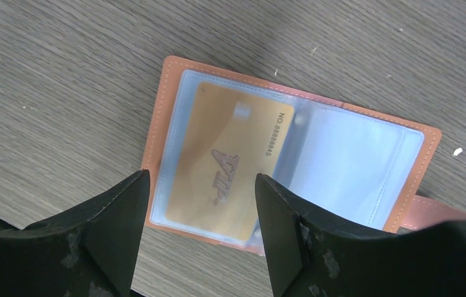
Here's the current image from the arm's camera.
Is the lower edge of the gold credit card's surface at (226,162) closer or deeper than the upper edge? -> Deeper
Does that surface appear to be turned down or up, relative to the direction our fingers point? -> Up
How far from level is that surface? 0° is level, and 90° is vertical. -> 1 deg
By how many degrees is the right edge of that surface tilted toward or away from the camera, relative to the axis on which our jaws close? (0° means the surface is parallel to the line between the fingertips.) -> 4 deg toward
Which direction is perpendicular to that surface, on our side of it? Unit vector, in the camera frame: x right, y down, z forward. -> [0.03, 0.22, -0.98]
